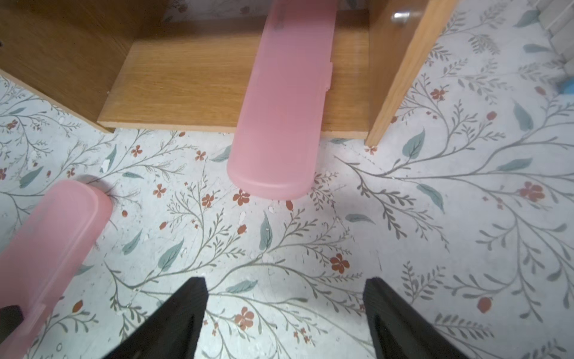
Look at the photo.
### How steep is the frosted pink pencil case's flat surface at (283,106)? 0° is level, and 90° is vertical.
2 degrees

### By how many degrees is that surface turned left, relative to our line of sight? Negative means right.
13

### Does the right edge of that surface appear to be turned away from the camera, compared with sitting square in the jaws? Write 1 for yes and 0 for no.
0

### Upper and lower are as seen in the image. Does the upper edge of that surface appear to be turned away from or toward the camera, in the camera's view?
away

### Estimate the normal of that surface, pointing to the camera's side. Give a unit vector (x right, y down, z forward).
x=-0.17, y=-0.32, z=-0.93

